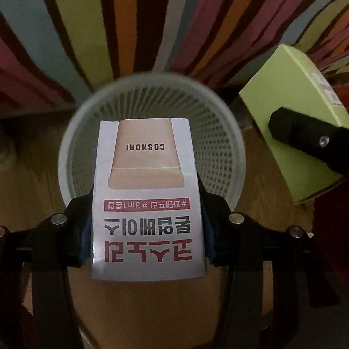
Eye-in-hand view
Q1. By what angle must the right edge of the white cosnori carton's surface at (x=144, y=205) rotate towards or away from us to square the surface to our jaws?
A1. 0°

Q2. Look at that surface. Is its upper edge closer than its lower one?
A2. No

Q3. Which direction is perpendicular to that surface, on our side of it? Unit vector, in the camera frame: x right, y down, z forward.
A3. [0.13, -0.34, -0.93]

